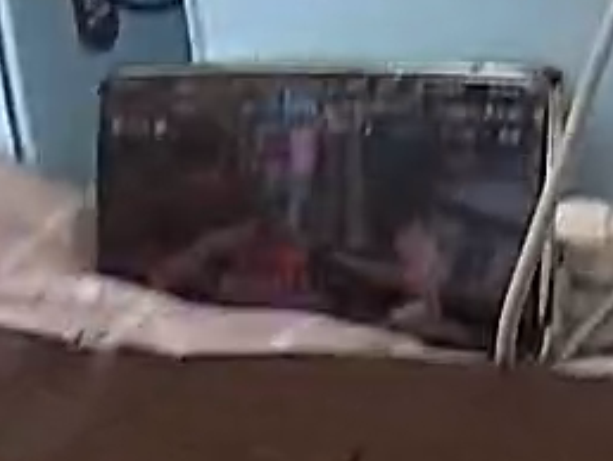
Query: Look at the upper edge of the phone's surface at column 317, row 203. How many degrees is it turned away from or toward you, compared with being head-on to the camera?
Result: Away by 3 deg
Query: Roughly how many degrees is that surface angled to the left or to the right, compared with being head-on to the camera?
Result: Left by 39 deg
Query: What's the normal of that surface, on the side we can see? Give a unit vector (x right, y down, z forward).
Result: (-0.64, -0.03, -0.77)
